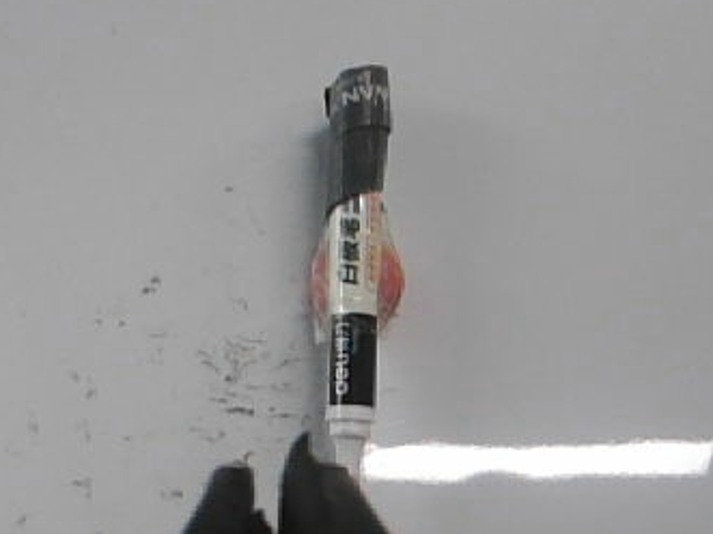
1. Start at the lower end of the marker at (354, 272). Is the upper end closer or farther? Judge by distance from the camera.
farther
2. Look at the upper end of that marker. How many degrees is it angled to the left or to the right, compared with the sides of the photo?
1 degree right
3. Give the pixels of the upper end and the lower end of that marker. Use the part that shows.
(360, 65) and (349, 476)
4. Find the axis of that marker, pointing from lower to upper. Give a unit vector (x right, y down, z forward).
x=0.02, y=-0.97, z=0.25
